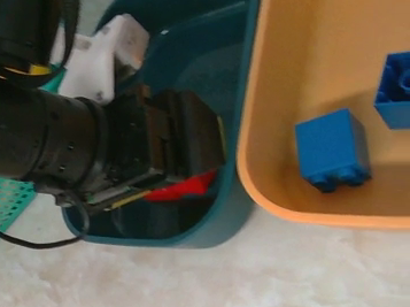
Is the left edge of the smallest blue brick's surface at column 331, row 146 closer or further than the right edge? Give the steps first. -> Normal (right, down, forward): x=-0.52, y=-0.36, z=-0.77
Result: Further
